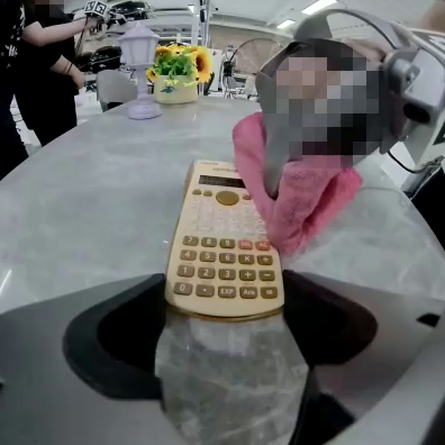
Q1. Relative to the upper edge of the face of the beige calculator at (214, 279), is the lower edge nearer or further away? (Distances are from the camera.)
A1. nearer

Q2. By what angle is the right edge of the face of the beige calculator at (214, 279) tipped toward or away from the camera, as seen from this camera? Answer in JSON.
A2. {"direction": "away", "degrees": 4}

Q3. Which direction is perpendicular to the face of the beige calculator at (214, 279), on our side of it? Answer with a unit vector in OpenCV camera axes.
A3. (0.11, -0.63, -0.77)

